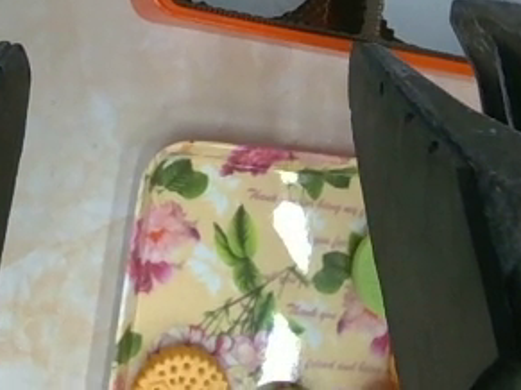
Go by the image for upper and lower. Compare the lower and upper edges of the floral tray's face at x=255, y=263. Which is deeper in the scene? The lower edge
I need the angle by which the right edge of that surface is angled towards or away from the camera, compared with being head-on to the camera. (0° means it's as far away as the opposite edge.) 19° away from the camera
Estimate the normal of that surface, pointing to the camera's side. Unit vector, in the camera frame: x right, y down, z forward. x=0.32, y=0.13, z=-0.94
